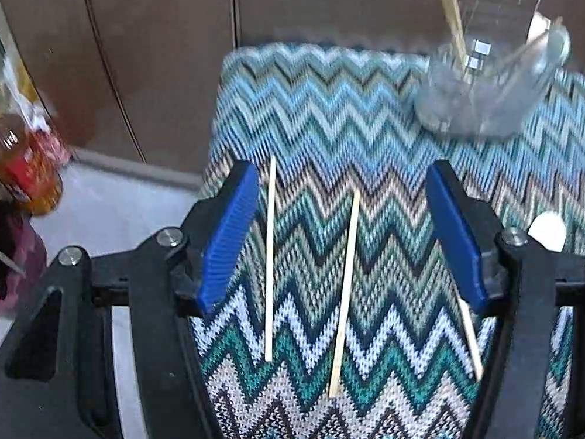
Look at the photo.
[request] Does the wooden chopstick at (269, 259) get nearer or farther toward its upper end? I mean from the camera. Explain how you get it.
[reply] Ends: upper (273, 154); lower (269, 362)
Axis, lower to upper (right, down, forward): (0.01, -0.91, 0.41)
Result: Farther.
